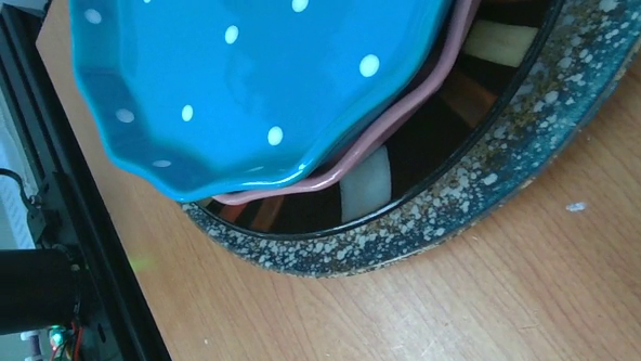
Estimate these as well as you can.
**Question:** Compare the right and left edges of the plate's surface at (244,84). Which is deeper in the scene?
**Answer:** Left

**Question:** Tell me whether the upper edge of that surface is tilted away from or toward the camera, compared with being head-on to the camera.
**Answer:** Away

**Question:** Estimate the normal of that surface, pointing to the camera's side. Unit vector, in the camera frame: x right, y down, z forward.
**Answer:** (-0.55, -0.13, -0.83)

